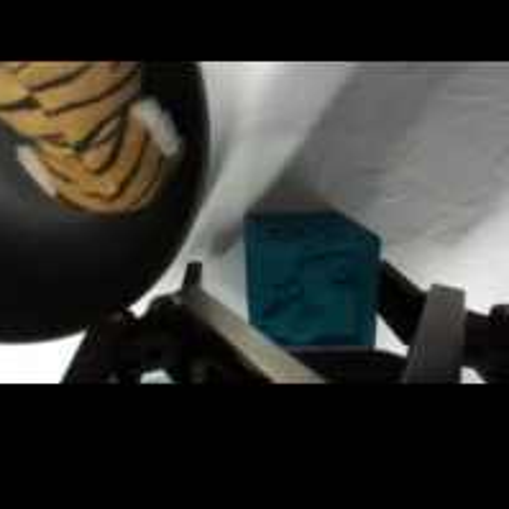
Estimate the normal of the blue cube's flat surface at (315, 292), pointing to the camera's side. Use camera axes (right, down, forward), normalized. x=0.05, y=0.29, z=-0.95
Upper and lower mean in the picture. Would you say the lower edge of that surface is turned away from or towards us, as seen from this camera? Away
